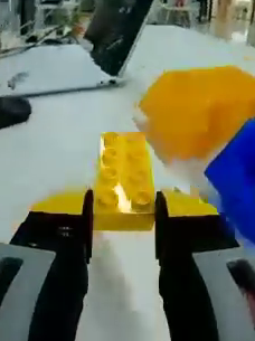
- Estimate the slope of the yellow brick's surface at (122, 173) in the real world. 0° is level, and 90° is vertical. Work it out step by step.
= Normal (right, down, forward): (0.02, -0.71, -0.70)
Up: (0.05, -0.73, -0.68)
Result: 3°.
